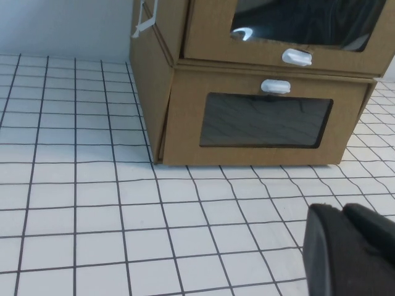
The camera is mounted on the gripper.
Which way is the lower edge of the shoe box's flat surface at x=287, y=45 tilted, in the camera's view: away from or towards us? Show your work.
Normal (right, down, forward): (0.29, 0.50, -0.82)
Result: Away
